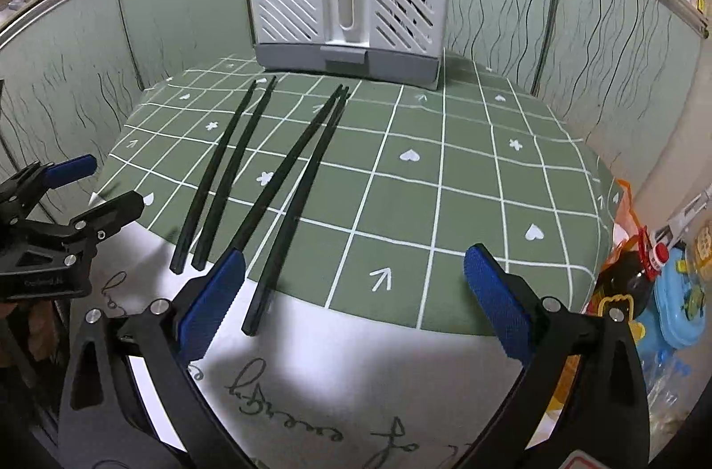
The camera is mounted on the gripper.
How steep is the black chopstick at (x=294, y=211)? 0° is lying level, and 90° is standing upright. 1 degree
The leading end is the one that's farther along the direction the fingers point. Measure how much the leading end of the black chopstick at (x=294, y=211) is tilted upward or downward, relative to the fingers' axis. upward by 31 degrees
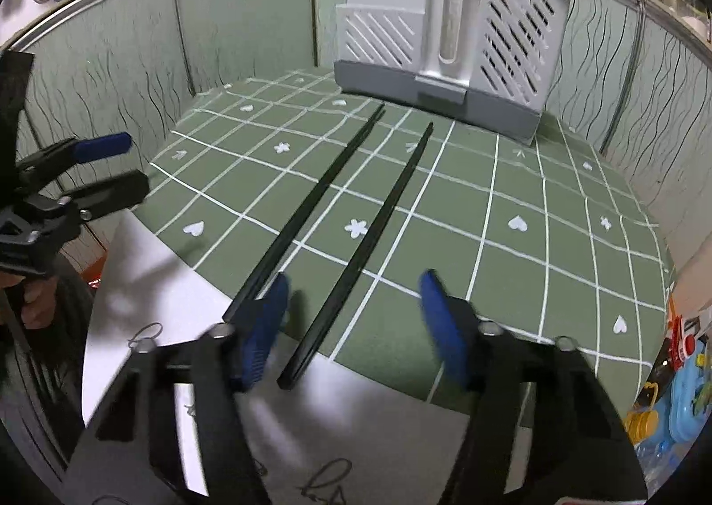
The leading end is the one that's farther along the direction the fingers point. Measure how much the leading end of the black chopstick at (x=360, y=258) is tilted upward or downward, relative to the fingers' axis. upward by 32 degrees
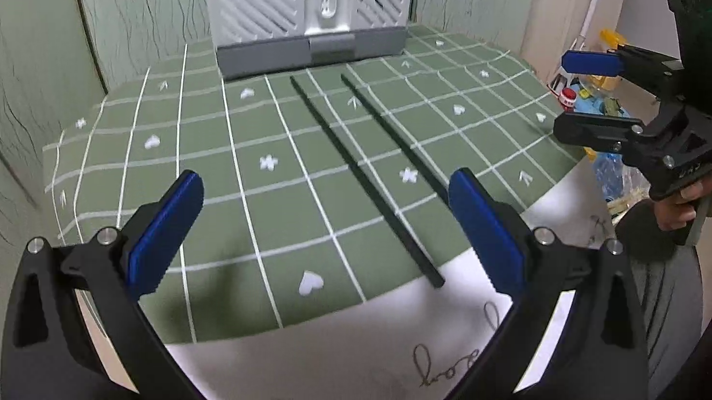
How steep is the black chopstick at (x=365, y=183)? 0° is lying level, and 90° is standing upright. 0 degrees
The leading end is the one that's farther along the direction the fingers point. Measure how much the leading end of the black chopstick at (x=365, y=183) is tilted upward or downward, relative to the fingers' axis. upward by 19 degrees
